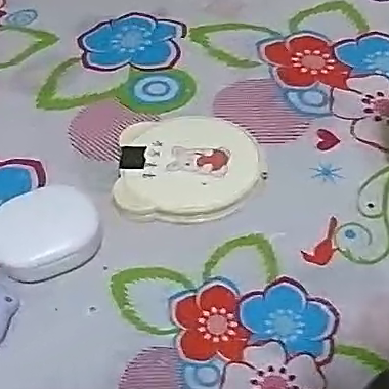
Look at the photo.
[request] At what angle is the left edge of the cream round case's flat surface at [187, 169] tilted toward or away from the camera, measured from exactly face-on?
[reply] 5° away from the camera
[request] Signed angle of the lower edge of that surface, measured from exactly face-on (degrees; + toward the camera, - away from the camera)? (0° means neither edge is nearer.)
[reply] 47
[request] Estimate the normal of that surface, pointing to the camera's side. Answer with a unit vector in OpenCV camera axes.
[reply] [-0.05, -0.70, -0.71]
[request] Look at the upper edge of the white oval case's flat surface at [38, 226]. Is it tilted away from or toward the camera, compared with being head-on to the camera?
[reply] away from the camera
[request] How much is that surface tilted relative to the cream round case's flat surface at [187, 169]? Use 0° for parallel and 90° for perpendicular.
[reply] 2°
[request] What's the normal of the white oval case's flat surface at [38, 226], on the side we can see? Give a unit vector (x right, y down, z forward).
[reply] [-0.02, -0.69, -0.72]
